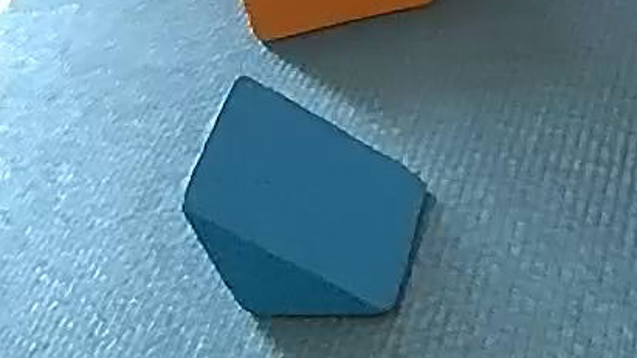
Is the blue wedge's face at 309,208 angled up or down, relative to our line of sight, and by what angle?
Up by 29 degrees.
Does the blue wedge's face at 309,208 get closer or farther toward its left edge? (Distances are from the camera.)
Closer.
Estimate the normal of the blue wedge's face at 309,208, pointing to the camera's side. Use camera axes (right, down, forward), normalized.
[0.44, -0.46, -0.77]
